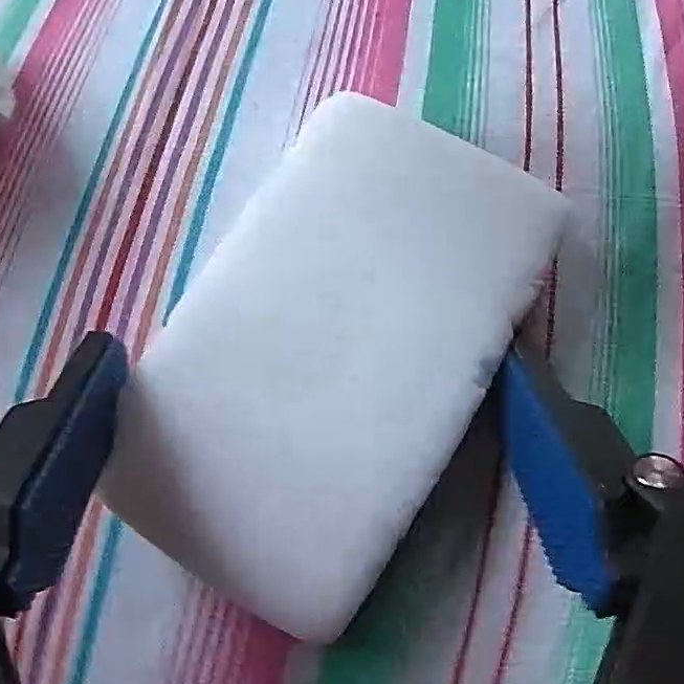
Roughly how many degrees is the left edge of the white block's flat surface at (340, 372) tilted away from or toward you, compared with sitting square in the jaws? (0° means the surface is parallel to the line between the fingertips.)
away by 5 degrees
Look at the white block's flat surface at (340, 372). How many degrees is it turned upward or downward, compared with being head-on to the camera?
up by 10 degrees
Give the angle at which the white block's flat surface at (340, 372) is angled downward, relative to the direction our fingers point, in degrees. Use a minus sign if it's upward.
-43
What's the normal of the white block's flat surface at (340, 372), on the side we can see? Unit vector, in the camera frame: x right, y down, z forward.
x=-0.02, y=-0.21, z=-0.98
